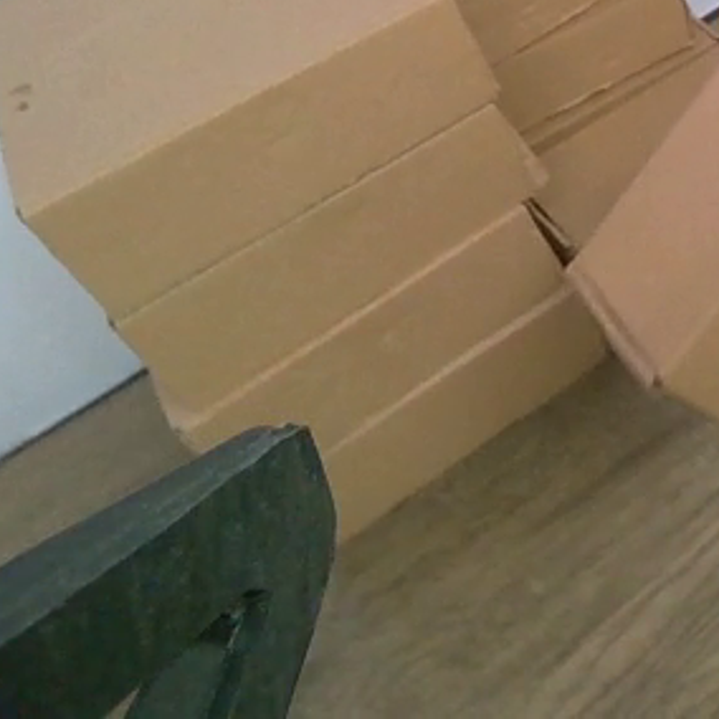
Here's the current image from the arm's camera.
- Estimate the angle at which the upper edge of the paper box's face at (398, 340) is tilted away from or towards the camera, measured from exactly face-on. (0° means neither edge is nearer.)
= towards the camera by 36°
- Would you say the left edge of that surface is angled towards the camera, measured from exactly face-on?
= yes
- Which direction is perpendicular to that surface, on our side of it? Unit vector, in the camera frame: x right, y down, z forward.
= x=0.34, y=0.56, z=-0.75
